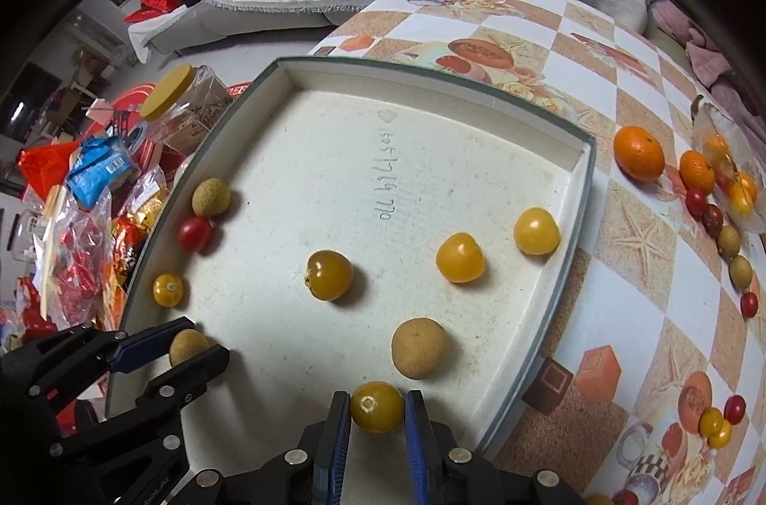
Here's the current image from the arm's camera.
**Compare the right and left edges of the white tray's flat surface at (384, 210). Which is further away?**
left

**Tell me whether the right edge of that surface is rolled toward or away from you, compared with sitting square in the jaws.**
toward

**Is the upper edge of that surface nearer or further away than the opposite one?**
further away

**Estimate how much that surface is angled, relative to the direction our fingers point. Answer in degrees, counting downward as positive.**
-18

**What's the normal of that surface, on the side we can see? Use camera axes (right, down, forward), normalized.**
[-0.15, -0.30, -0.94]

